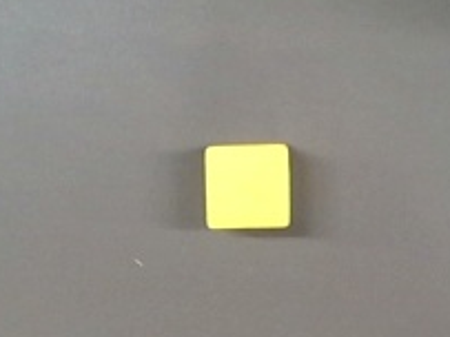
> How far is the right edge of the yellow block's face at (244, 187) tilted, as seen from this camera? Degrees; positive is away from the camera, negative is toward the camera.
-2
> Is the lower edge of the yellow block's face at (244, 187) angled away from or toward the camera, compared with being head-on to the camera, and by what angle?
2° away
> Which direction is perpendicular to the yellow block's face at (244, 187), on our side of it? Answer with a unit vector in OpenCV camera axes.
(-0.06, 0.02, -1.00)
